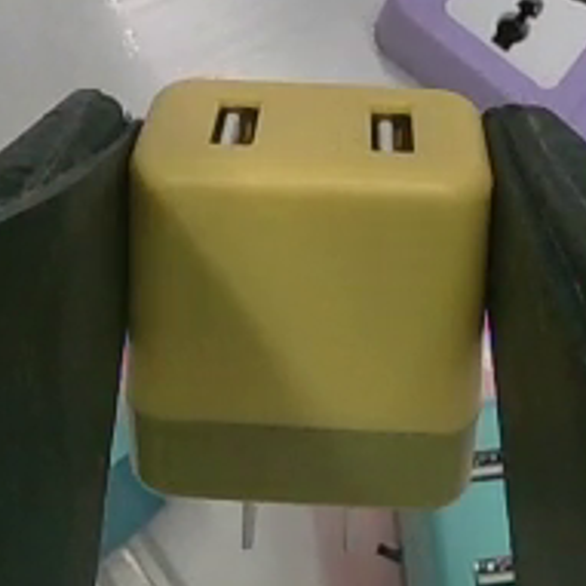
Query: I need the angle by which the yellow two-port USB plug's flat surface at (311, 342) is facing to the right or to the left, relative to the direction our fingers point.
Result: to the left by 2°
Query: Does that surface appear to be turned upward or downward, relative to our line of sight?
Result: downward
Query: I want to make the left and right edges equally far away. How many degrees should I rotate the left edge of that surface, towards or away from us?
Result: turn it towards us by 3°
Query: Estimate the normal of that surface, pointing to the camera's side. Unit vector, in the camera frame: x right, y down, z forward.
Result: (-0.06, 0.47, -0.88)
